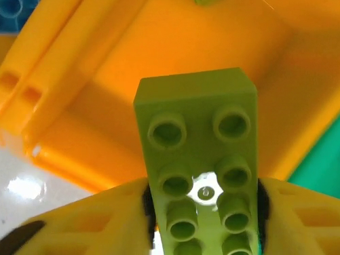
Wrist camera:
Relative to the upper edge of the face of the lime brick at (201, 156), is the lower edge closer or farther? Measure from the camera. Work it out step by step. Normal (right, down, forward): x=-0.04, y=0.43, z=-0.90
Result: farther
